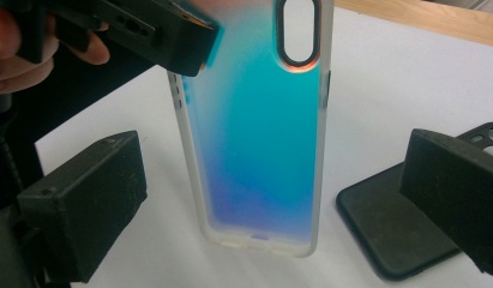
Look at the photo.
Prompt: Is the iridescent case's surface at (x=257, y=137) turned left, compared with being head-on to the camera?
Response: Yes.

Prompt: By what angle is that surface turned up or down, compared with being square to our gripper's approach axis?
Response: Down by 11 degrees.

